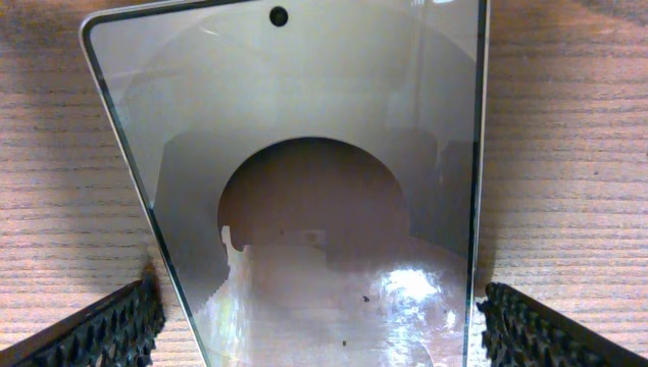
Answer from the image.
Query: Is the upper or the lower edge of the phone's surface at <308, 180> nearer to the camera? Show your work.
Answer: Normal (right, down, forward): x=0.01, y=0.38, z=-0.92
Result: upper
